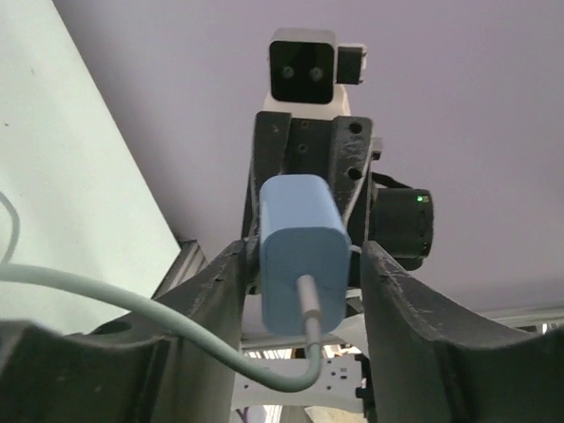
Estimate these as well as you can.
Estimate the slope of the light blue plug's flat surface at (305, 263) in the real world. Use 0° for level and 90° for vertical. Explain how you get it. Normal (right, down, forward): [-0.03, 0.34, -0.94]
Up: [0.94, -0.16, -0.30]
Result: 79°.
